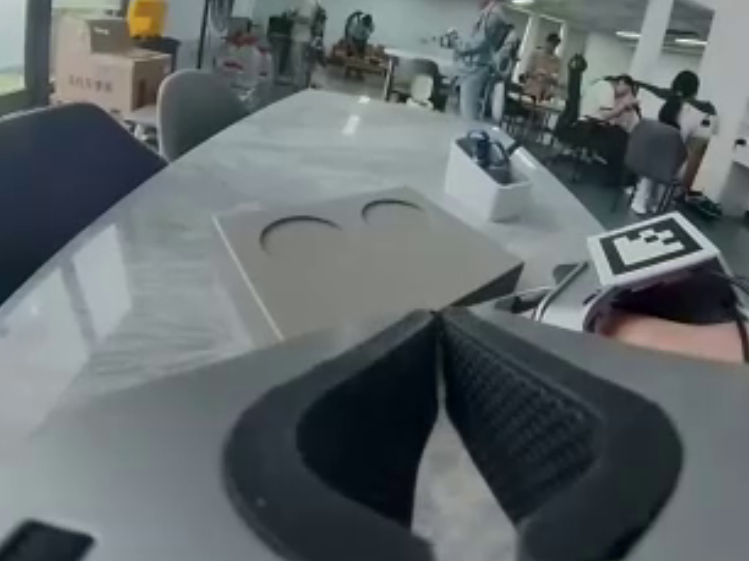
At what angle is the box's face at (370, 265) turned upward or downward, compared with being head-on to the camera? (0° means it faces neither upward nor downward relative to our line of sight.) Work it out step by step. Normal (right, down, forward): (0.17, -0.74, -0.64)
Result: up by 51°
